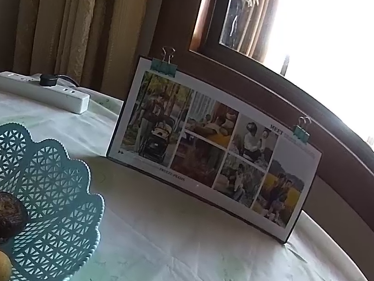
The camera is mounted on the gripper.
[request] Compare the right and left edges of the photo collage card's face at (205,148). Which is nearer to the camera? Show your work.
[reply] Normal (right, down, forward): (0.14, 0.03, -0.99)
Result: the left edge
